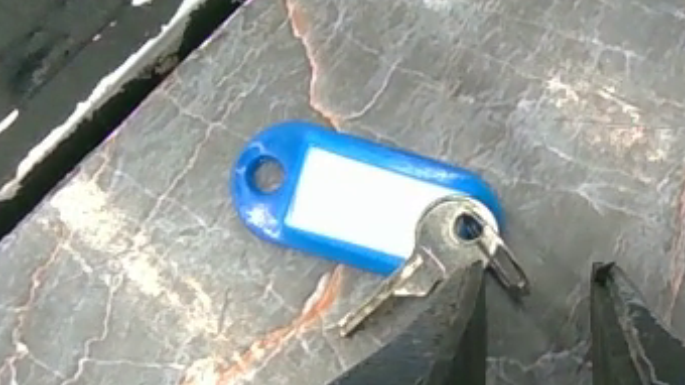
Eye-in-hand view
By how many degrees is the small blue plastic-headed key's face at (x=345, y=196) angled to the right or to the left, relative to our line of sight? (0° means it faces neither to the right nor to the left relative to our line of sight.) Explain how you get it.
Normal (right, down, forward): (-0.15, -0.10, -0.98)
Result: 9 degrees left

